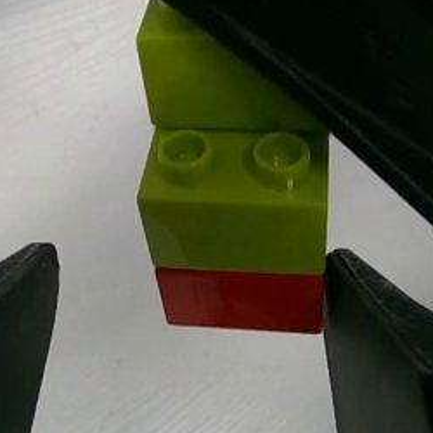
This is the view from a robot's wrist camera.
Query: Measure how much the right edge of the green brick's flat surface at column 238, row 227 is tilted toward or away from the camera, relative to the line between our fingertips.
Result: 6° toward.
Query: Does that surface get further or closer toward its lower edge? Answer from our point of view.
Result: Further.
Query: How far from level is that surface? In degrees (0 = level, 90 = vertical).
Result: 57°.
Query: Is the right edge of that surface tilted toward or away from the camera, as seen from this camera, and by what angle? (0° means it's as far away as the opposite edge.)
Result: 7° toward.
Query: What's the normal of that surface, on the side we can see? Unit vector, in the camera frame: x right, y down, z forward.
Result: [-0.10, 0.75, -0.65]
